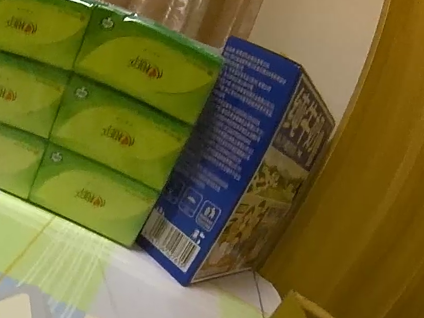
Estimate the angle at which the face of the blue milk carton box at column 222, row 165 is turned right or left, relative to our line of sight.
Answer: 23 degrees left
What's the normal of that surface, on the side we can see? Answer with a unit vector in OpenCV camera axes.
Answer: (-0.41, -0.11, -0.91)
